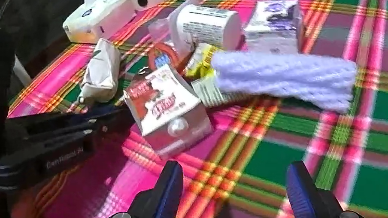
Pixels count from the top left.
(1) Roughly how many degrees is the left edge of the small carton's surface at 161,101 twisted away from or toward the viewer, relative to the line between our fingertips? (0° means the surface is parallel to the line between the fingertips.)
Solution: away by 15°
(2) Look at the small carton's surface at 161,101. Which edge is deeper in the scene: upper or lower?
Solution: upper
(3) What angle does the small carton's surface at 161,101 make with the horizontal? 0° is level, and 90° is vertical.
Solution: 3°
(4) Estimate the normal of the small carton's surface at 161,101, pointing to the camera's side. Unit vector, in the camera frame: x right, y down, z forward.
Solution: (-0.35, -0.70, -0.63)
